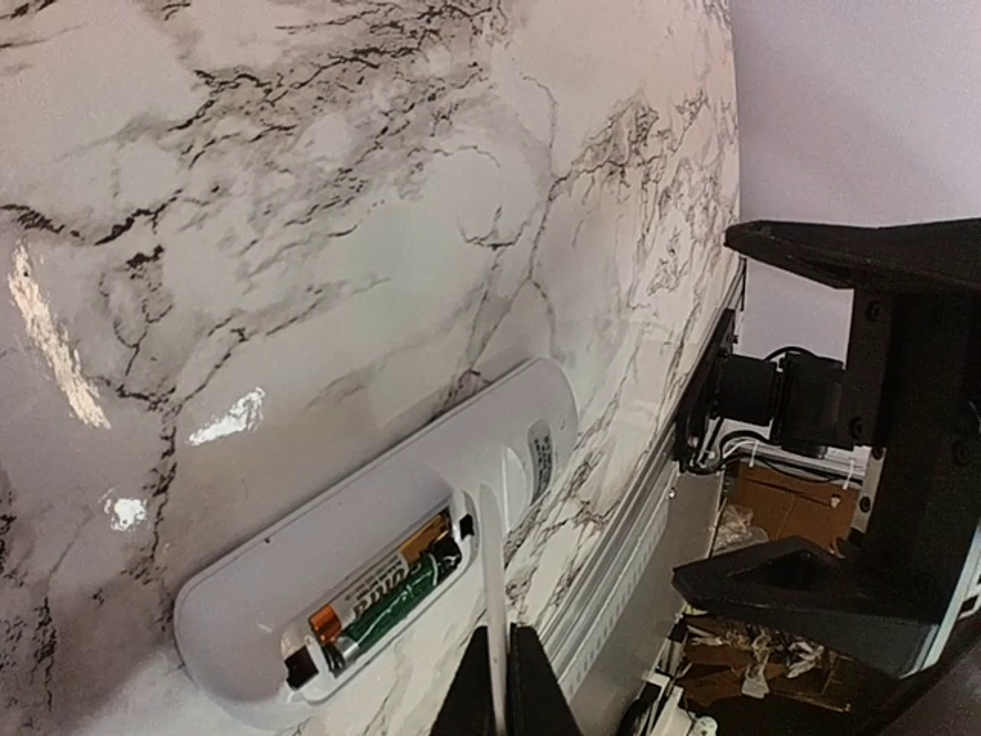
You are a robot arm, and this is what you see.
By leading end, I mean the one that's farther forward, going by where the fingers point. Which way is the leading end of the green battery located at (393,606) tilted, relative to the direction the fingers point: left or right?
Right
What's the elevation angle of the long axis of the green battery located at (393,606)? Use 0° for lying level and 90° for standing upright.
0°
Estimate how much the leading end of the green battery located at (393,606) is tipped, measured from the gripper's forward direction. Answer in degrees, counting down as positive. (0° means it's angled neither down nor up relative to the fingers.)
-3
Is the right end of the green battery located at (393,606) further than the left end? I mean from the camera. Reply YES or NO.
YES
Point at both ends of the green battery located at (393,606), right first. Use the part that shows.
(459,545) and (327,665)
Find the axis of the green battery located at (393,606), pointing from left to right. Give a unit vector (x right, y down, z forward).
x=0.57, y=-0.37, z=0.73
